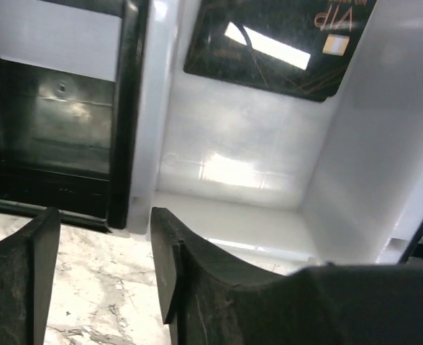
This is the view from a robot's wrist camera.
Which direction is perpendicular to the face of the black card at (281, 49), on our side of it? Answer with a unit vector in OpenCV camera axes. (0.07, 0.40, -0.91)
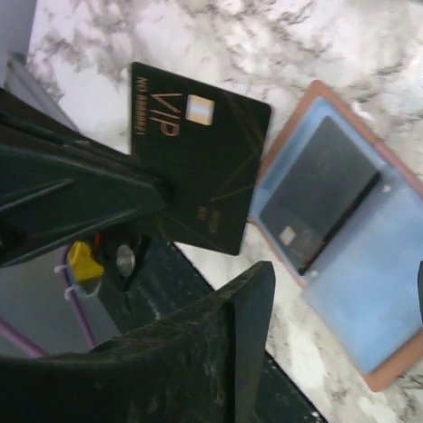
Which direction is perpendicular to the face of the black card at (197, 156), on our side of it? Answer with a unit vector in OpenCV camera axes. (-0.26, 0.59, -0.77)
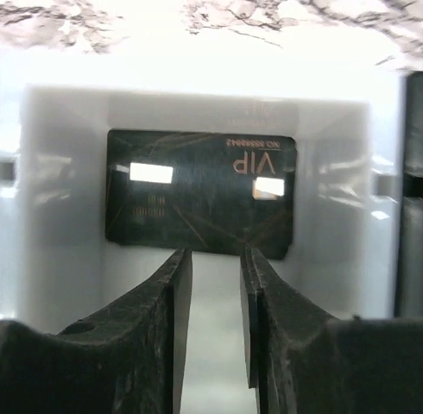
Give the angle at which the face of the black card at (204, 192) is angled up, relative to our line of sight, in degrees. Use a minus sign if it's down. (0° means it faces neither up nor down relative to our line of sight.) -2
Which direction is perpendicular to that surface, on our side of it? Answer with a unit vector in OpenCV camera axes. (-0.01, 0.07, -1.00)
